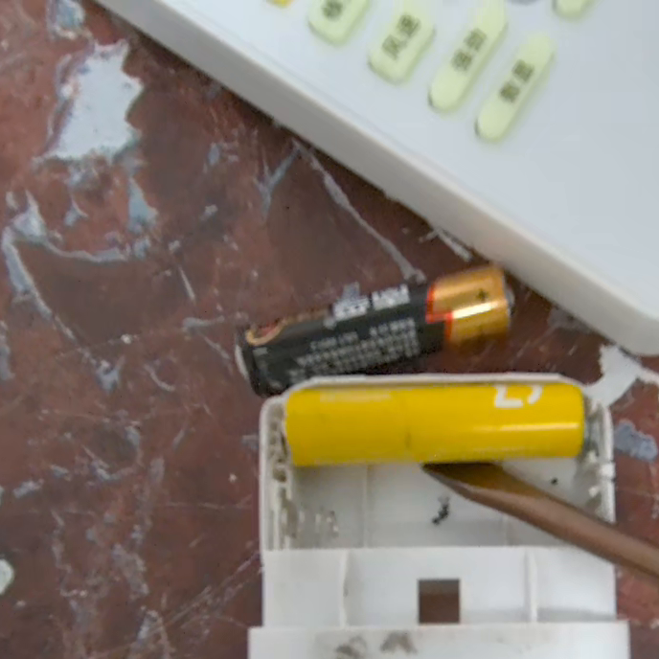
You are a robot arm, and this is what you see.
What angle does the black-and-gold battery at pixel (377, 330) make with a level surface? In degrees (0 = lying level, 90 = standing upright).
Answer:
3 degrees
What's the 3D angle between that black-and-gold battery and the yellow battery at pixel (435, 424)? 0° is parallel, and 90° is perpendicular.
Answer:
12 degrees
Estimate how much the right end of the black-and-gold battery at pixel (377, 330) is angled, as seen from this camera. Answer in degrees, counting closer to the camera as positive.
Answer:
6
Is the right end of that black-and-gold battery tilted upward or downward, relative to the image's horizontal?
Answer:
Up
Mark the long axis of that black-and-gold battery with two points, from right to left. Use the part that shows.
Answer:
(513, 293) and (240, 367)
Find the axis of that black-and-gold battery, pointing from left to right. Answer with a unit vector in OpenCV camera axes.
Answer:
(0.95, -0.26, -0.17)
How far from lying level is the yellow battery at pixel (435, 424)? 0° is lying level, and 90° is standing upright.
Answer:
2 degrees
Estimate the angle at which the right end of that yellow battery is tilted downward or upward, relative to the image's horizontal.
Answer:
1 degree up
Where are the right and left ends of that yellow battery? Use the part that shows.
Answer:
(585, 421) and (284, 427)
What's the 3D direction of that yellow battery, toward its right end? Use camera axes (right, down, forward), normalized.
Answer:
(0.98, -0.05, -0.17)
